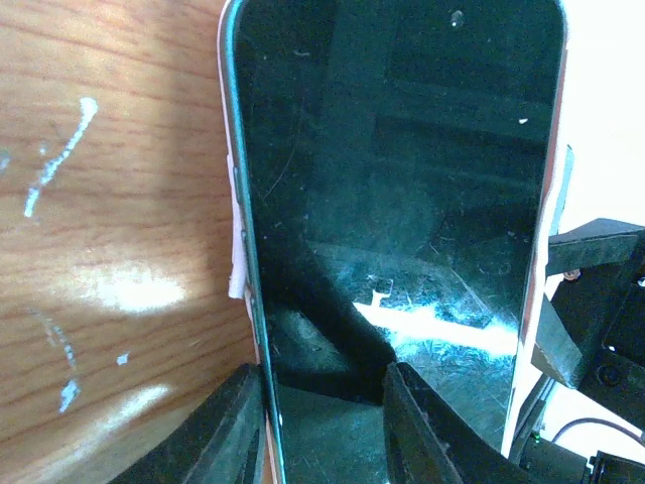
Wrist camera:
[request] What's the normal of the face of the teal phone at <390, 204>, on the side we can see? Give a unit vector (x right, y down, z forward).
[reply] x=0.20, y=0.24, z=-0.95
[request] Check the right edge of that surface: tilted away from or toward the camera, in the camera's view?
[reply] away
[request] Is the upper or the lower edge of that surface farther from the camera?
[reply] lower
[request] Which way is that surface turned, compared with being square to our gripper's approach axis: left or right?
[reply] right
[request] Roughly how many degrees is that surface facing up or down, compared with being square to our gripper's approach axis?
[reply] up by 10°
